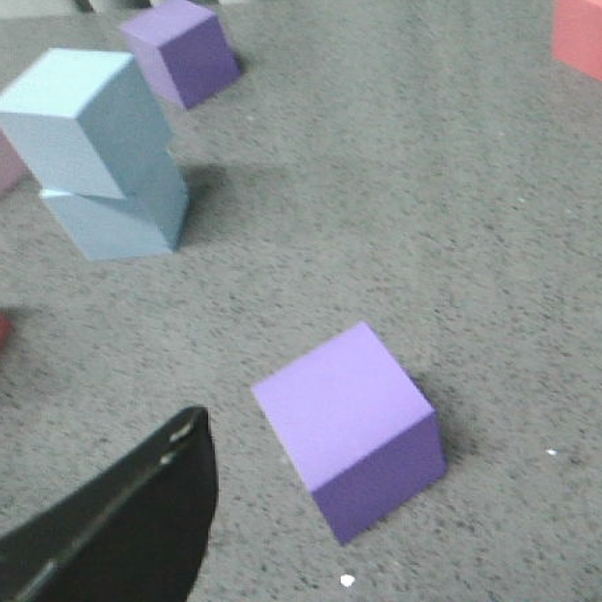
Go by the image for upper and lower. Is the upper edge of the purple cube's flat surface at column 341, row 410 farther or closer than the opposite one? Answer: farther
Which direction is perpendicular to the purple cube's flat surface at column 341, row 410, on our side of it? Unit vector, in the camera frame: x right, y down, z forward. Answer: (-0.24, -0.61, -0.75)
